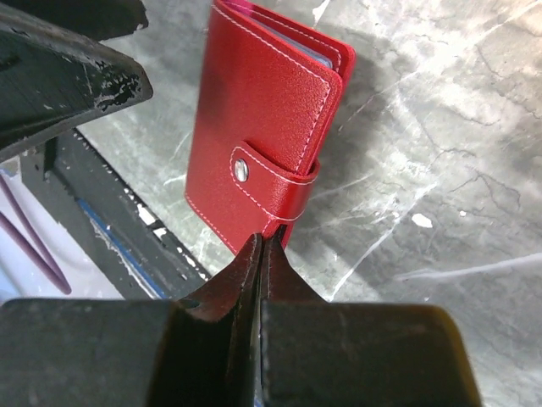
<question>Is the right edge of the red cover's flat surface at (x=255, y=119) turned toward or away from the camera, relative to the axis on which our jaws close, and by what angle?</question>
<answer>toward by 46°</answer>
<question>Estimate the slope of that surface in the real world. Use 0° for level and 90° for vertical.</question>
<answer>15°</answer>
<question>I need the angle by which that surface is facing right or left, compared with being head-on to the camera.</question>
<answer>left by 50°</answer>
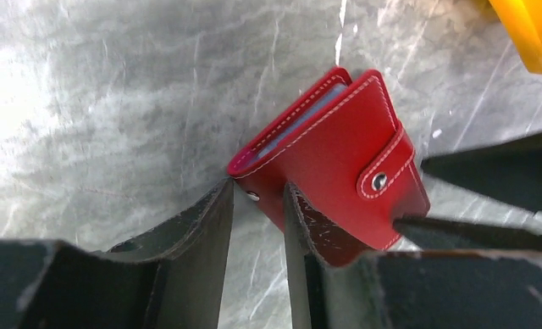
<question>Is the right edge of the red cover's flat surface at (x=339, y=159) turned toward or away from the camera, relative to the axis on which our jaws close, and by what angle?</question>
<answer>away by 20°</answer>
